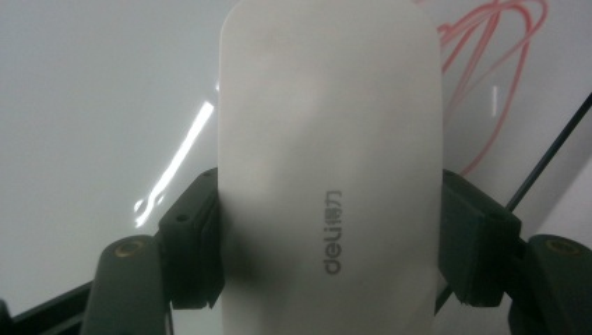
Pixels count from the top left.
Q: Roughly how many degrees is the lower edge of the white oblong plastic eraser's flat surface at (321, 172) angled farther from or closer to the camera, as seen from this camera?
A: Farther from the camera by 3°
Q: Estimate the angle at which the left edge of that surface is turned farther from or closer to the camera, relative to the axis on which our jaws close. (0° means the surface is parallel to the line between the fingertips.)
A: Farther from the camera by 1°
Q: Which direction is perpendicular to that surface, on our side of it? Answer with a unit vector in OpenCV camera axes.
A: [-0.02, 0.04, -1.00]
